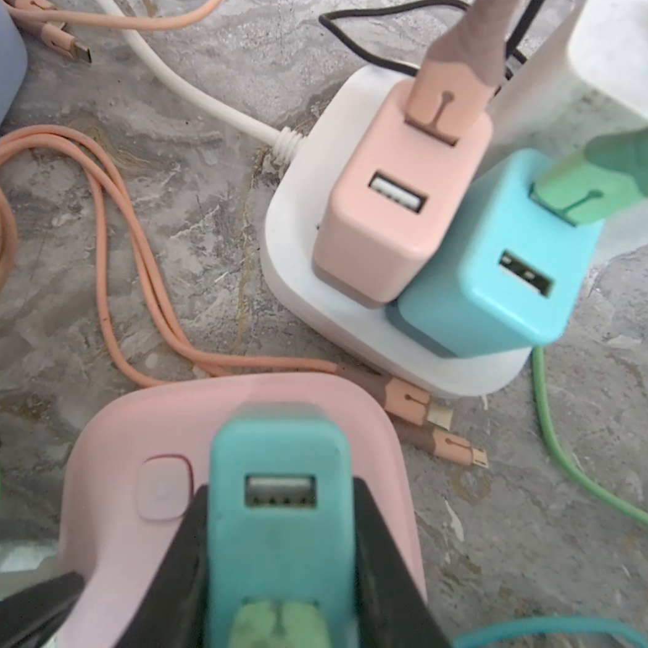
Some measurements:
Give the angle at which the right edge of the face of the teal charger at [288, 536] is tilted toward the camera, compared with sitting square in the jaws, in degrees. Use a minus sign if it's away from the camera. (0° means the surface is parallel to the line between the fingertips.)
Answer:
2
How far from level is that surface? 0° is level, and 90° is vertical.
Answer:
6°.
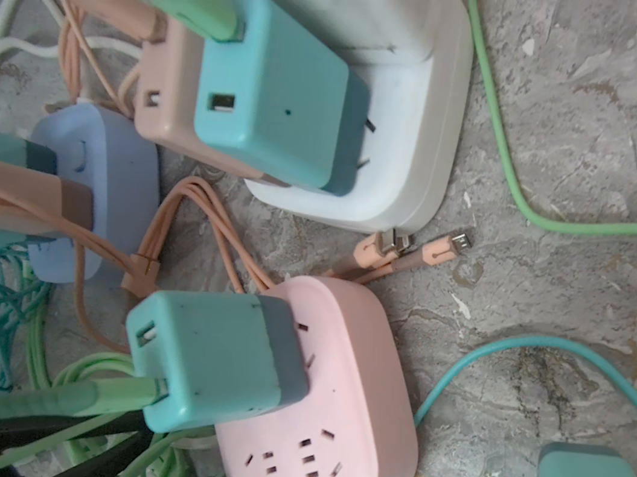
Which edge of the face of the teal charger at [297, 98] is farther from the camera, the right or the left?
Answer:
The right edge.
